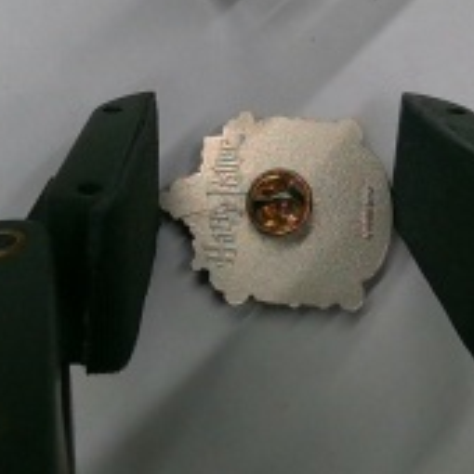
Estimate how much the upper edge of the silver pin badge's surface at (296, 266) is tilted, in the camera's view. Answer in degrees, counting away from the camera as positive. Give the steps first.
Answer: Normal (right, down, forward): x=0.00, y=-0.12, z=-0.99
Result: 5
